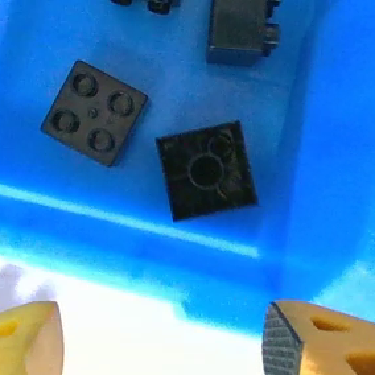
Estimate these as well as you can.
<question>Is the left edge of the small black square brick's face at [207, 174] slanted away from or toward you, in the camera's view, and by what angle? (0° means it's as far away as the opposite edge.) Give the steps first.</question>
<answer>Normal (right, down, forward): x=0.03, y=-0.01, z=-1.00
Result: toward me by 4°</answer>
